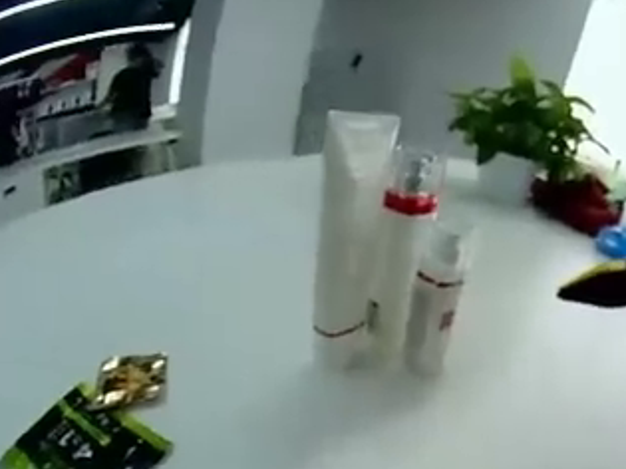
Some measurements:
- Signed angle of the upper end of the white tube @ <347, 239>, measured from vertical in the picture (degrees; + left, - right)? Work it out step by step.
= Ends: upper <366, 114>; lower <336, 366>
Result: -7
